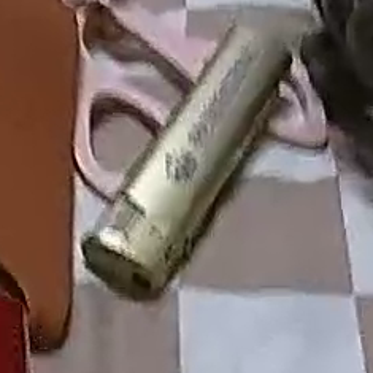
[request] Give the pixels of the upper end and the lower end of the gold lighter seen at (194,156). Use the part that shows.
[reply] (274,23) and (112,288)
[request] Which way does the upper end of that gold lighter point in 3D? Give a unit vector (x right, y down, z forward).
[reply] x=0.42, y=-0.68, z=0.61
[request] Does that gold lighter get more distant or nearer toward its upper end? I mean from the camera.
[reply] More distant.
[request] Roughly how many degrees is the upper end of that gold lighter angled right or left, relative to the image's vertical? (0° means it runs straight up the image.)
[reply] Right by 31 deg.
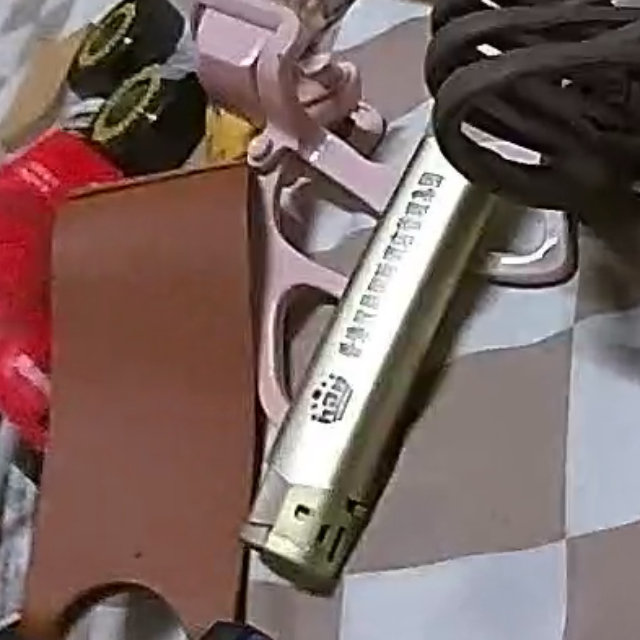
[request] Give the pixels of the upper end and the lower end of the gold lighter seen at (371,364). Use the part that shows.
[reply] (470,153) and (282,580)
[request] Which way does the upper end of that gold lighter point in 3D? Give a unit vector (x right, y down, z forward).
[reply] x=0.42, y=-0.88, z=0.20
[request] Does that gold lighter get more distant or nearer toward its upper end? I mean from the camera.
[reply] More distant.
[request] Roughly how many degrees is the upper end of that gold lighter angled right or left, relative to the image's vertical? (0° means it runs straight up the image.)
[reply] Right by 24 deg.
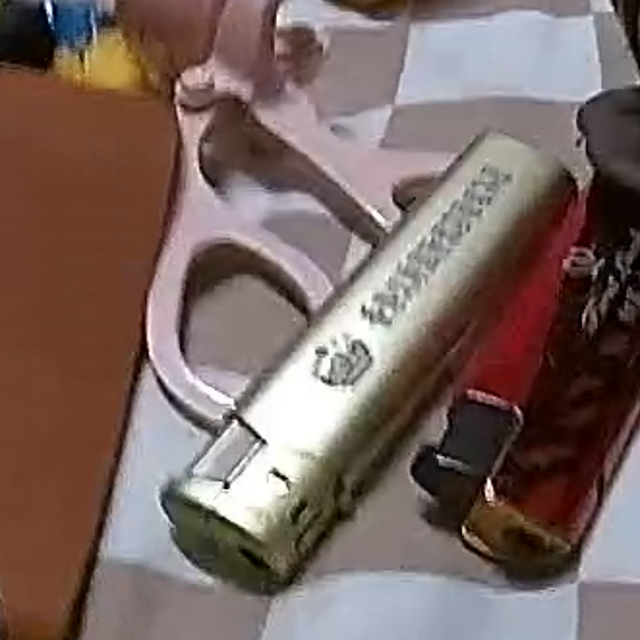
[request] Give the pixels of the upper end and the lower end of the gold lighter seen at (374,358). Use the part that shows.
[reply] (538,141) and (215,579)
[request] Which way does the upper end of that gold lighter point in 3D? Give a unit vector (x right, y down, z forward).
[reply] x=0.53, y=-0.69, z=0.50
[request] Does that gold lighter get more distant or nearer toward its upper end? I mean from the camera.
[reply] More distant.
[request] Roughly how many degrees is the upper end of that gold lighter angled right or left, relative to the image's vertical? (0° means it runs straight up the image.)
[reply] Right by 36 deg.
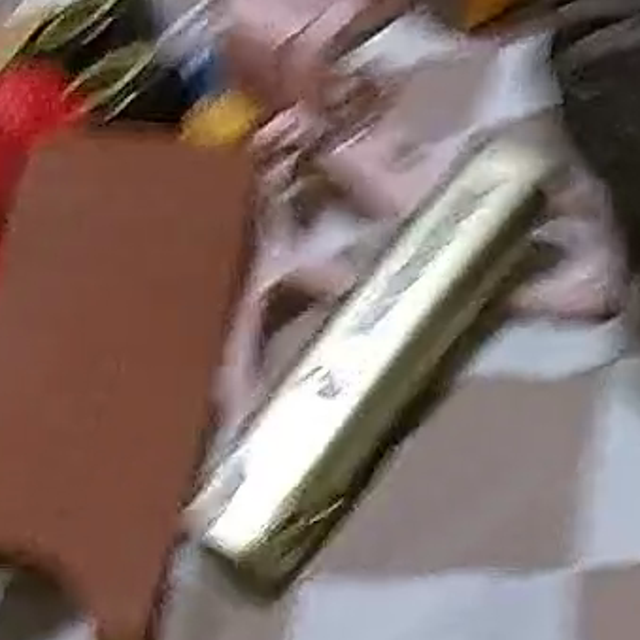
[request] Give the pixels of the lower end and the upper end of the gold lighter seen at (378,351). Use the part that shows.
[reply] (227,569) and (540,142)
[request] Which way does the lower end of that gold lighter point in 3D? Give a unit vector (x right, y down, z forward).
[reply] x=-0.57, y=0.73, z=-0.38
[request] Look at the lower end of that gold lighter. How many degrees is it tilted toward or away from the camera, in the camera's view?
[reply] Toward by 24 deg.
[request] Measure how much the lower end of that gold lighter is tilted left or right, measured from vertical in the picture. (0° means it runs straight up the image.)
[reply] Left by 36 deg.
